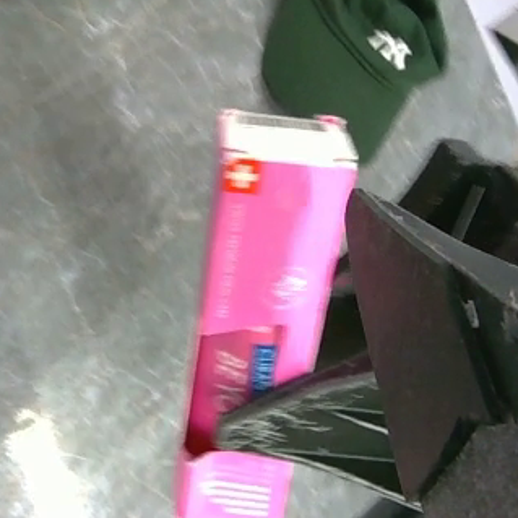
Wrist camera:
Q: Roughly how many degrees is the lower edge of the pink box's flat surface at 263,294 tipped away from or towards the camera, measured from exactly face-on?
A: away by 39°
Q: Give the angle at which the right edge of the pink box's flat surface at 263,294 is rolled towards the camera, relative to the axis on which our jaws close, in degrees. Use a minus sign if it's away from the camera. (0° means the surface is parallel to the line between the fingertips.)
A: 5
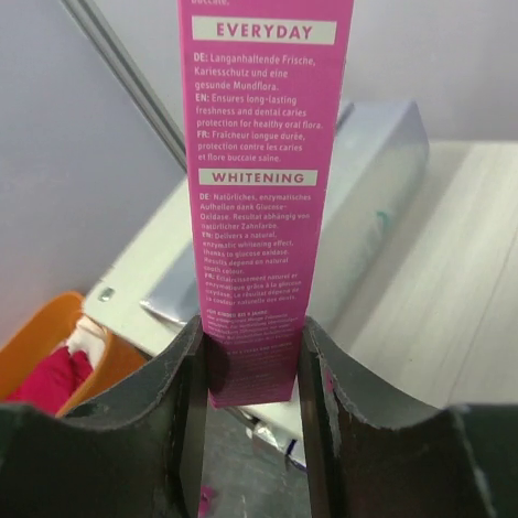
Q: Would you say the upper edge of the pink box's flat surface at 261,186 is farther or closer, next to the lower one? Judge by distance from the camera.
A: closer
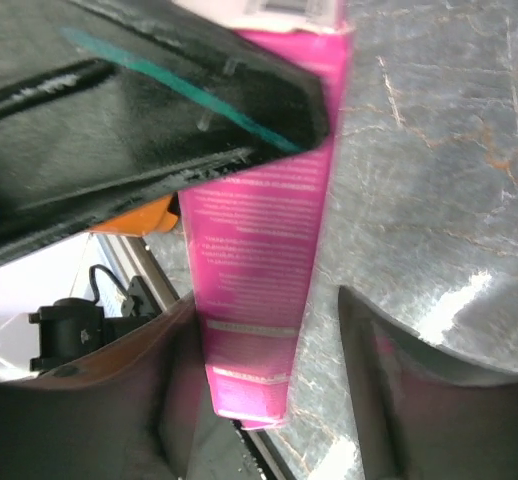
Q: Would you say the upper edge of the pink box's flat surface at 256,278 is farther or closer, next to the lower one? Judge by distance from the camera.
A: closer
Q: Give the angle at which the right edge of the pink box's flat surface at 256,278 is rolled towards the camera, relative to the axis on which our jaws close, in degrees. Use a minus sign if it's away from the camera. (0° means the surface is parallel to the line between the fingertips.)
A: 5
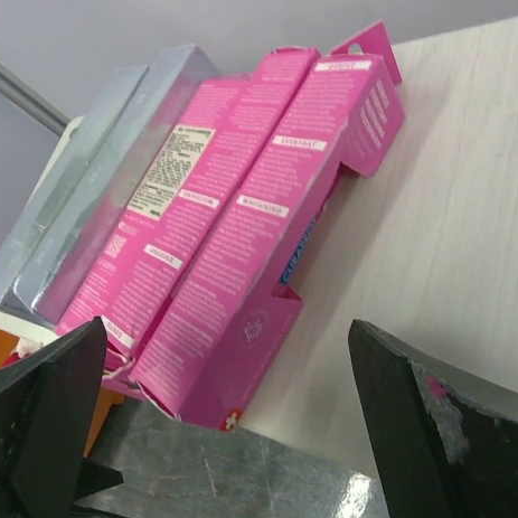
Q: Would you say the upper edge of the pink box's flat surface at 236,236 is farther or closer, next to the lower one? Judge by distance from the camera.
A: farther
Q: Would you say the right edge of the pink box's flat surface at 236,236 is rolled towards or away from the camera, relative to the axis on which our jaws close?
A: towards
